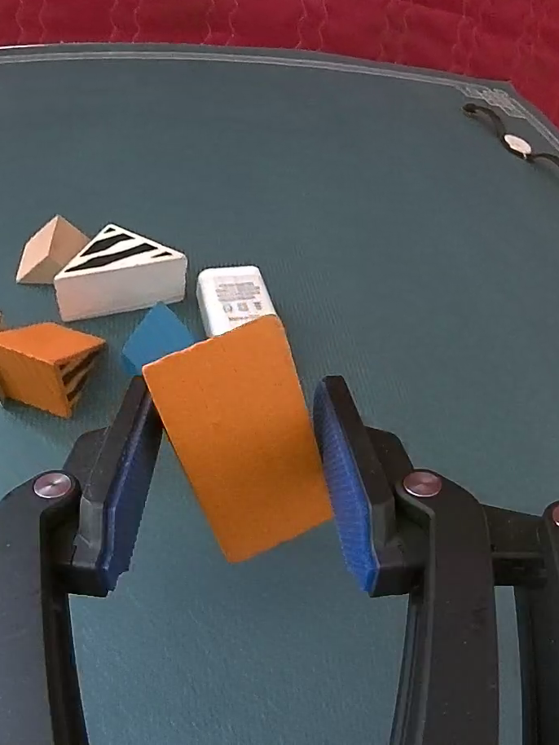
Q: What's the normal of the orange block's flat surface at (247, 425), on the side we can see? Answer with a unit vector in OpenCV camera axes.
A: (0.33, 0.30, -0.90)
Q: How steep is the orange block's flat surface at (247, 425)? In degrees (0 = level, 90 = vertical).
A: 51 degrees
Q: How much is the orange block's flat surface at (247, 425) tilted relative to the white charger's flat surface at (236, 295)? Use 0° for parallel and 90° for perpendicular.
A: 53 degrees
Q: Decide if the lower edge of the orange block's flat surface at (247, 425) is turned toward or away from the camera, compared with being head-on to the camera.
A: Away from the camera
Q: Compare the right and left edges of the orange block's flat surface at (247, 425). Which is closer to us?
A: The left edge
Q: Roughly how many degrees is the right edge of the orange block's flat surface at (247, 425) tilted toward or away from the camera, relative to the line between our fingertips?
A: Away from the camera by 14 degrees
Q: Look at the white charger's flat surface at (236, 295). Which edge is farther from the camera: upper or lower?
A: The upper edge
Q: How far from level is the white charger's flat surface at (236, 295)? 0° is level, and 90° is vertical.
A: 2 degrees
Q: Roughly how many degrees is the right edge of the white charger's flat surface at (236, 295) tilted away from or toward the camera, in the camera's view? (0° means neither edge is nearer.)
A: Away from the camera by 8 degrees
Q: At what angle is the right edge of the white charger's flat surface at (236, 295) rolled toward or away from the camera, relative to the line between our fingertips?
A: Away from the camera by 6 degrees
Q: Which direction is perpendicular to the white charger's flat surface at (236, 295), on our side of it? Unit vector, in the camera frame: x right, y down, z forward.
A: (0.16, -0.57, -0.80)
